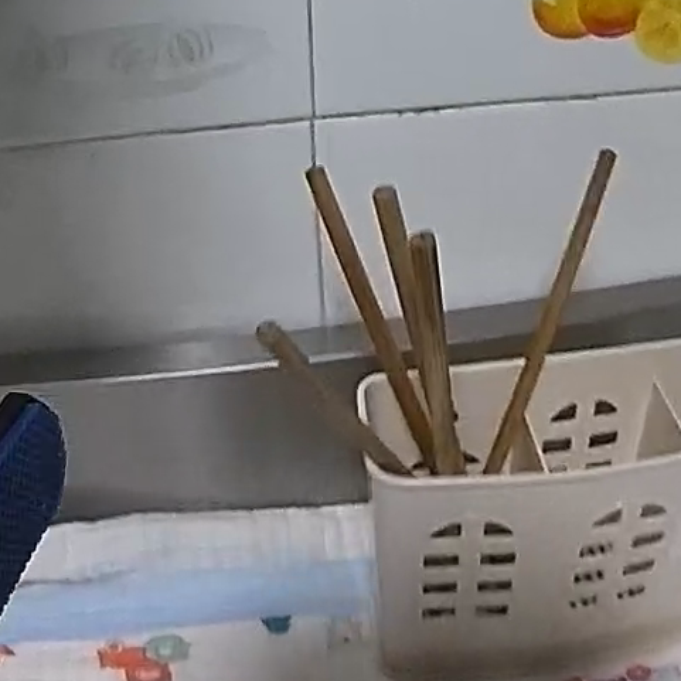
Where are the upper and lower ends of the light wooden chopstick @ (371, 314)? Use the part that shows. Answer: (311, 168) and (433, 459)
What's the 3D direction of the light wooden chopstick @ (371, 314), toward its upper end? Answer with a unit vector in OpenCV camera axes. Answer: [-0.37, -0.88, -0.30]
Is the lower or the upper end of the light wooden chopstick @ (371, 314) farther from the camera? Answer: The lower end
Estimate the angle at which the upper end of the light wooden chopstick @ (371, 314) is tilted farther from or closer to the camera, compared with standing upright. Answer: 17° farther from the camera
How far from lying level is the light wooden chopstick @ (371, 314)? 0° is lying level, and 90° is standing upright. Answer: 64°
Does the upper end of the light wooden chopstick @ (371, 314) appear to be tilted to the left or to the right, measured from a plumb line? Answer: To the left
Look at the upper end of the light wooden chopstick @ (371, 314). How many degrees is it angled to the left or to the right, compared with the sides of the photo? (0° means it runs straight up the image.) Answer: 23° to the left
